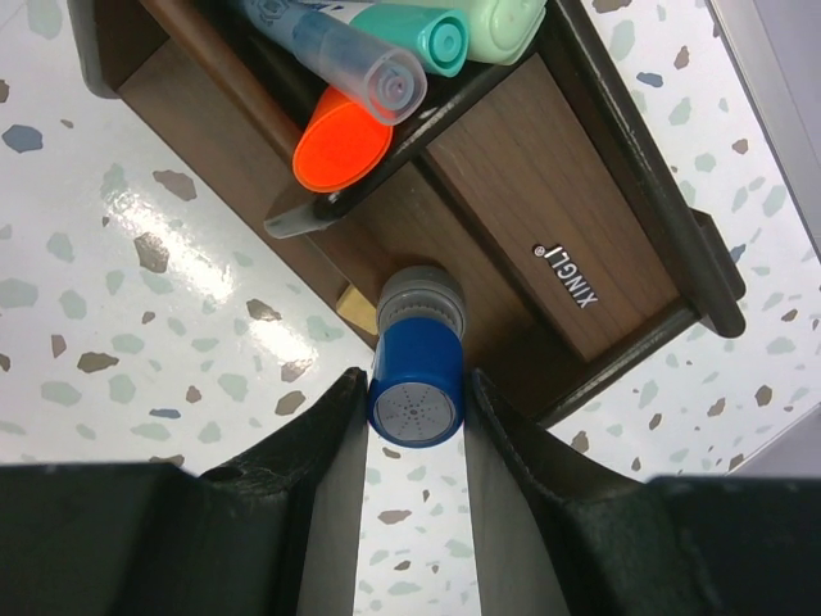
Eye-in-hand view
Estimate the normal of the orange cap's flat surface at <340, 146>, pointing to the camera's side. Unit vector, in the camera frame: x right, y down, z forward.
(0.02, 0.62, -0.78)

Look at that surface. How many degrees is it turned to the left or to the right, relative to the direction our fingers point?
To the right by 2°

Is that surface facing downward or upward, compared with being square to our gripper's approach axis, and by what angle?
Upward by 11°

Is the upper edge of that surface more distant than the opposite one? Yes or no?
No

